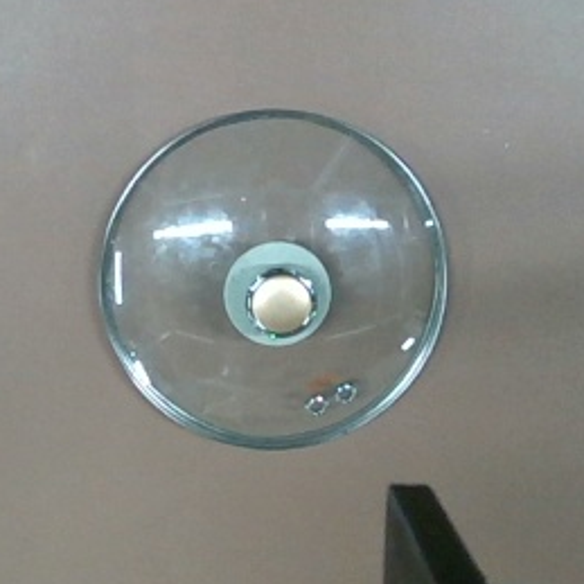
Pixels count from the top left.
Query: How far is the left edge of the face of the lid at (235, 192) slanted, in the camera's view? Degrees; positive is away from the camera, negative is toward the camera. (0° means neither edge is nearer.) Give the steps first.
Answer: Normal (right, down, forward): x=0.10, y=0.22, z=-0.97
Result: -2
